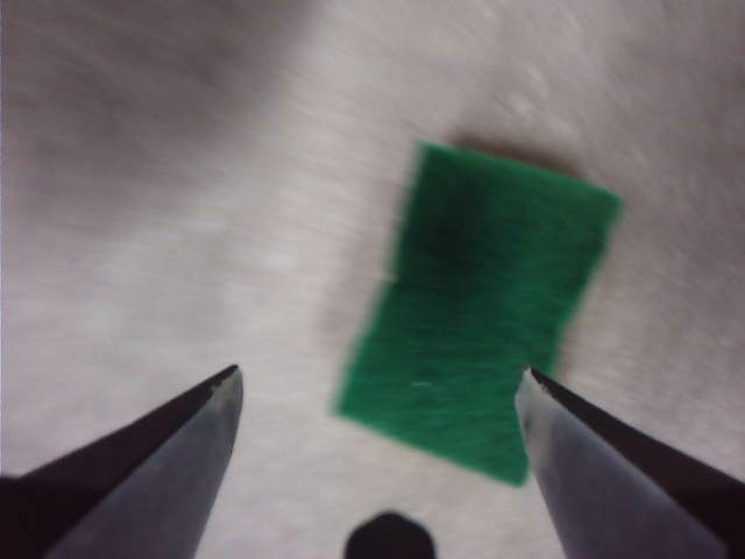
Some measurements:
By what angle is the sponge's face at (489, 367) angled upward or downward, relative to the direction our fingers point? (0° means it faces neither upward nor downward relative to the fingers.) Up by 23°
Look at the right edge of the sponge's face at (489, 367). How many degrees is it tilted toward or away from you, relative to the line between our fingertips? Toward by 13°
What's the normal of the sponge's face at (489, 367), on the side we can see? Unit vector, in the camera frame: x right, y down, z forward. [-0.23, -0.04, -0.97]
